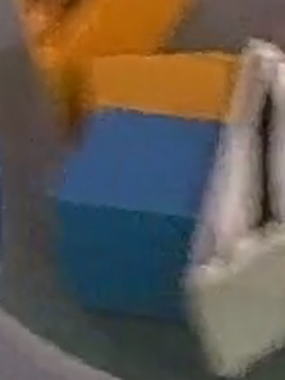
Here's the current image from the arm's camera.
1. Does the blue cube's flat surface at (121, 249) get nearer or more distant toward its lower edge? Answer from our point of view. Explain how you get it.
Normal (right, down, forward): [-0.34, 0.60, -0.73]
Result: more distant
